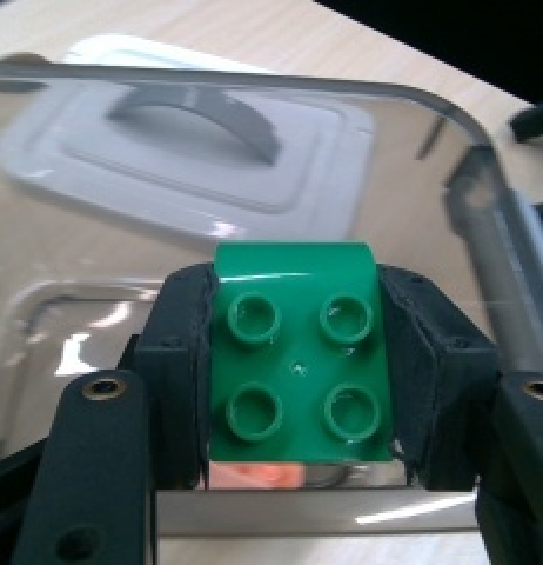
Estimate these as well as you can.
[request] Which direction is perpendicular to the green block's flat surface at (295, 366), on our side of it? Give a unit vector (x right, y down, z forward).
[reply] (0.00, -0.30, -0.96)
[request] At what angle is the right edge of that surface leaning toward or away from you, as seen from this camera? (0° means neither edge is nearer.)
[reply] away from me by 2°
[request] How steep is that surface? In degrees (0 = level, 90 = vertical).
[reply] 15°
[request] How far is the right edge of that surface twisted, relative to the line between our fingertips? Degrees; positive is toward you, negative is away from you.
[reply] 2
